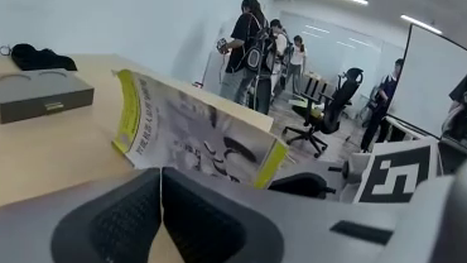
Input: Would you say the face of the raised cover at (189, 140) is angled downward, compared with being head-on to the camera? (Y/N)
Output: Y
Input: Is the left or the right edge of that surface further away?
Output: left
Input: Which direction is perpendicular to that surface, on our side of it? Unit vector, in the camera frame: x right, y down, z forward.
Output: (-0.37, 0.27, -0.89)
